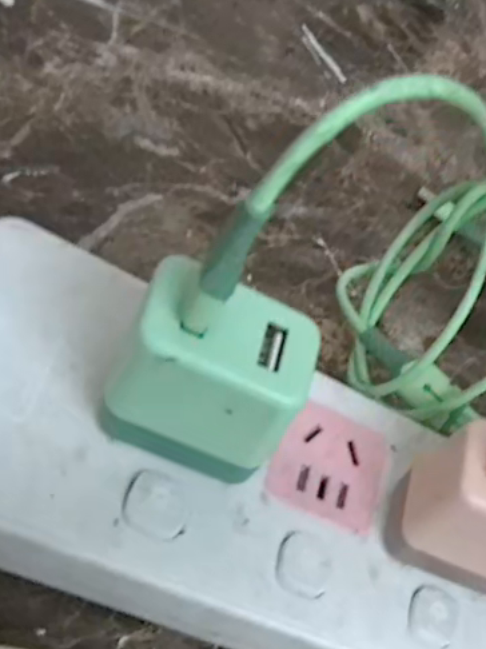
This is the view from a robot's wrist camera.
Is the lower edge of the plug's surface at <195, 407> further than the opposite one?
Yes.
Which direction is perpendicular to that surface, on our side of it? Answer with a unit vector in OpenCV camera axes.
(-0.23, 0.75, -0.62)
